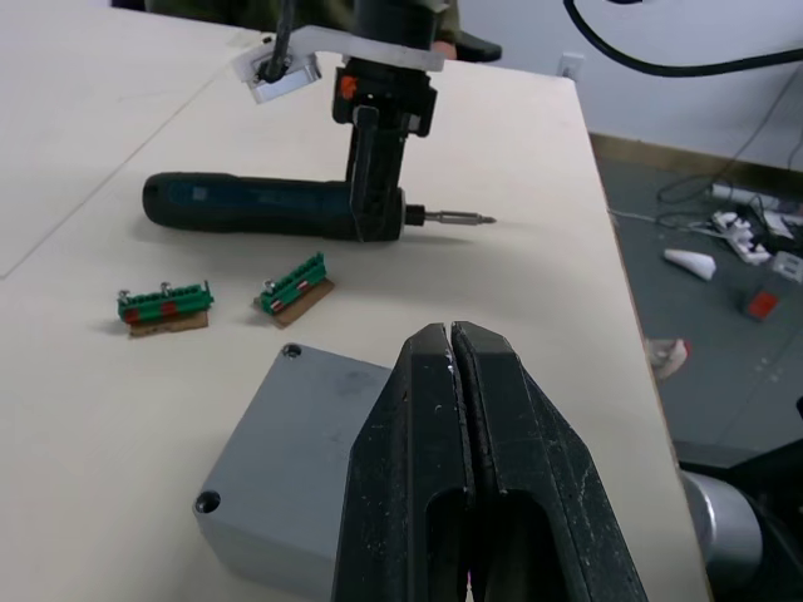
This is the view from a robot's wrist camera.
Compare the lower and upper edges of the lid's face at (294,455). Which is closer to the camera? Lower
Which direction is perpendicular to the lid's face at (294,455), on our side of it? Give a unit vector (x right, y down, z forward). [0.10, -0.71, -0.70]
